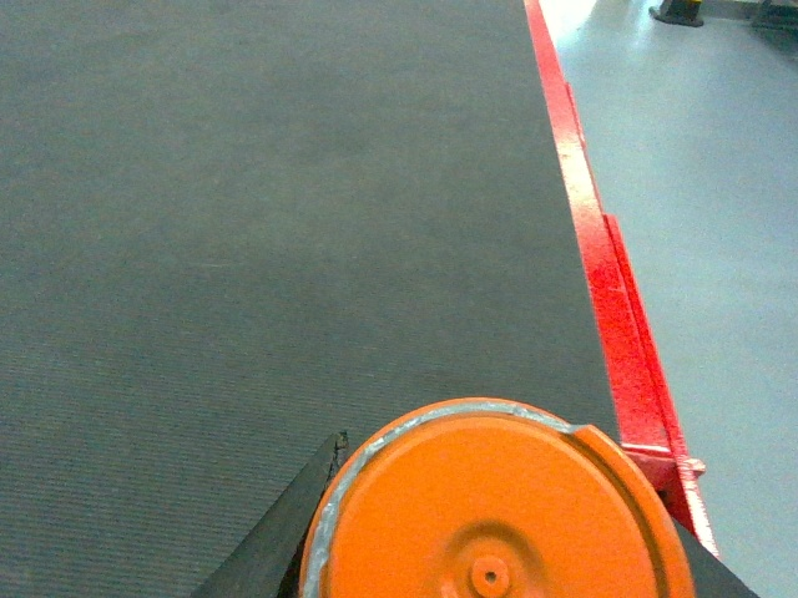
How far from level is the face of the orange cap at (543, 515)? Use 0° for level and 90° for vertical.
17 degrees
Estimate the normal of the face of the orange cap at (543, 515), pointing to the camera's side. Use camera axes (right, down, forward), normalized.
x=0.01, y=-0.46, z=-0.89
